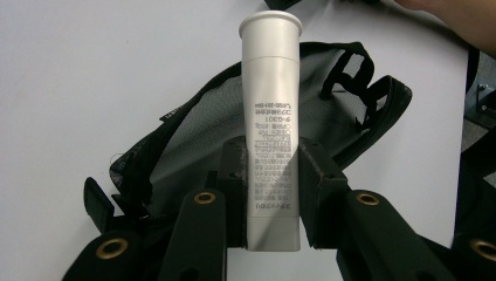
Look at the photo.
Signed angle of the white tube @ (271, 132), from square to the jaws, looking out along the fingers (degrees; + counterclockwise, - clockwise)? 0
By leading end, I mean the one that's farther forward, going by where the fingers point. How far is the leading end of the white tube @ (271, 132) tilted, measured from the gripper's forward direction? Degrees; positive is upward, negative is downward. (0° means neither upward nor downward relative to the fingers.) 65
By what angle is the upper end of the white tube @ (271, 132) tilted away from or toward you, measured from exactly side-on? 11 degrees away from me
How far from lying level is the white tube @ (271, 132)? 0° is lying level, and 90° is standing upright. 18 degrees
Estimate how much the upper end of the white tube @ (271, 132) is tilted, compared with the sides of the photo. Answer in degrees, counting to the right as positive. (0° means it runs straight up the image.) -1
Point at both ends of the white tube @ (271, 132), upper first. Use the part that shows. (269, 10) and (273, 251)
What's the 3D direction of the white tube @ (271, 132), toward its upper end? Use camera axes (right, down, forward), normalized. x=0.00, y=-0.99, z=0.12
